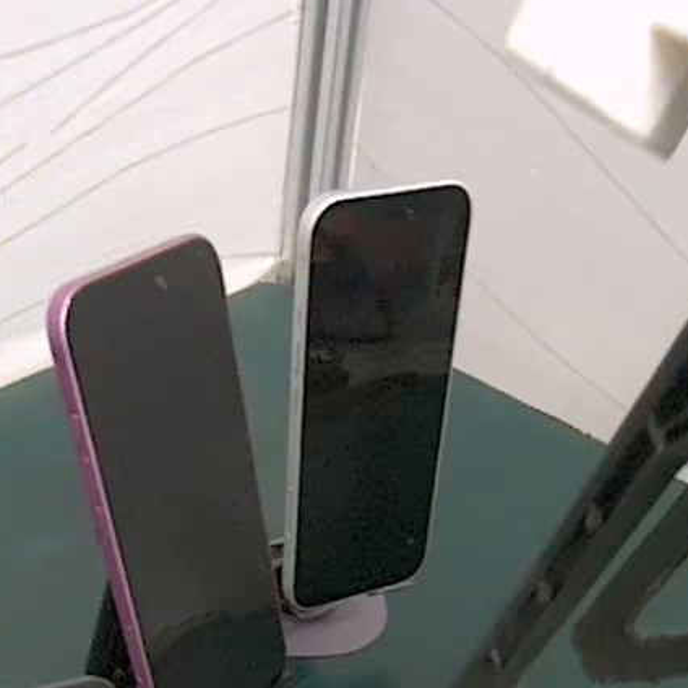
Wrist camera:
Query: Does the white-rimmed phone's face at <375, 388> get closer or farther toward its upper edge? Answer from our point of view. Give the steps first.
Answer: Normal (right, down, forward): (0.55, 0.28, -0.79)
Result: Closer
